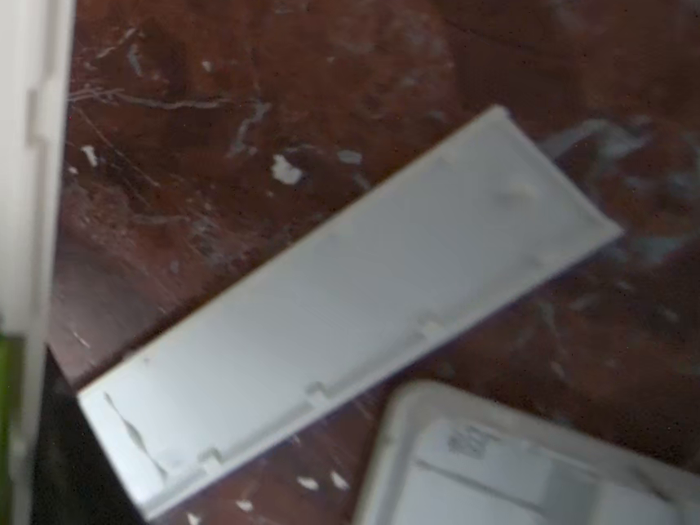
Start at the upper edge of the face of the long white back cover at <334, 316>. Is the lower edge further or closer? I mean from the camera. further
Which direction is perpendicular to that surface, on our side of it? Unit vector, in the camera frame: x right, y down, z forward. x=0.37, y=0.34, z=-0.87
